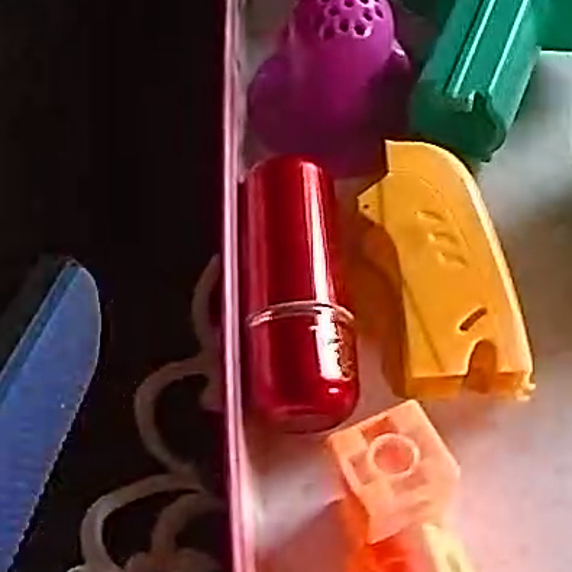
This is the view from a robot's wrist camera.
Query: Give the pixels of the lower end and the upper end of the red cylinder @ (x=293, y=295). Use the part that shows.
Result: (x=306, y=433) and (x=282, y=155)
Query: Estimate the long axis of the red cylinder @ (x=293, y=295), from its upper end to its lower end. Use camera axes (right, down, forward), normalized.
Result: x=0.07, y=0.88, z=-0.46
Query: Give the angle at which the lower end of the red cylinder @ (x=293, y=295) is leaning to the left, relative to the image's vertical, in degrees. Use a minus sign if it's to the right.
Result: -5
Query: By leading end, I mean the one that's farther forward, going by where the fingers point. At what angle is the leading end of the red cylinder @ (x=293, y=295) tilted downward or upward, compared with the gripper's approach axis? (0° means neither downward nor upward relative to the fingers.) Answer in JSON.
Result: {"direction": "up", "degrees": 31}
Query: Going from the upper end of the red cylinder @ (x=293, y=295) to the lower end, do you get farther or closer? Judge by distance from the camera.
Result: Closer
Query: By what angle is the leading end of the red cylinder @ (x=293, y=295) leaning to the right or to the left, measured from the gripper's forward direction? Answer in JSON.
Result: {"direction": "left", "degrees": 7}
